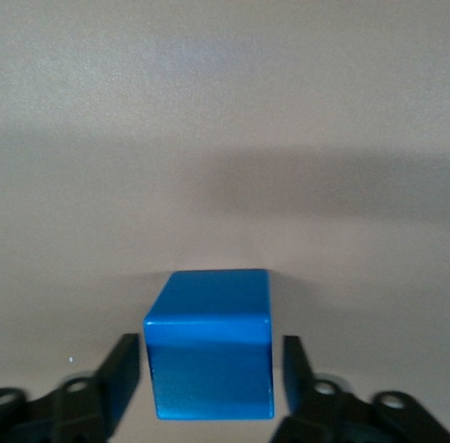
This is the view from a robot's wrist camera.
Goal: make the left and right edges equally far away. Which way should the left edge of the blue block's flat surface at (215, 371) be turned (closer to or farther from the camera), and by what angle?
Turn it closer to the camera by 6 deg
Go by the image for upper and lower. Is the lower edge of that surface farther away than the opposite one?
Yes
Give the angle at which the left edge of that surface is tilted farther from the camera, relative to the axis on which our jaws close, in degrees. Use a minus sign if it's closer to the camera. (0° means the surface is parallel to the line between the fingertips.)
2
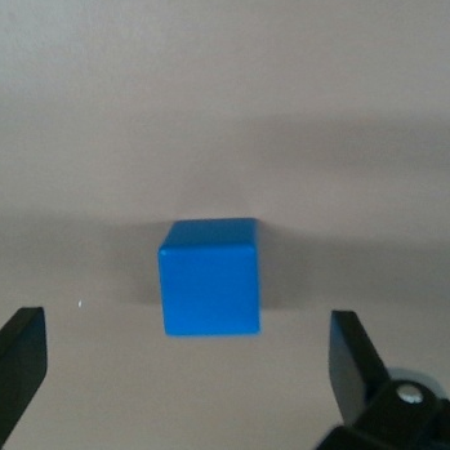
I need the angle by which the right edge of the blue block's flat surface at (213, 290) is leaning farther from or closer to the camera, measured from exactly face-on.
Closer to the camera by 4 deg
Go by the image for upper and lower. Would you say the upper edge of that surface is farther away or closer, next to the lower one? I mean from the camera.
Closer
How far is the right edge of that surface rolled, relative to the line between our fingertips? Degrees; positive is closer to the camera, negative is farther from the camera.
2
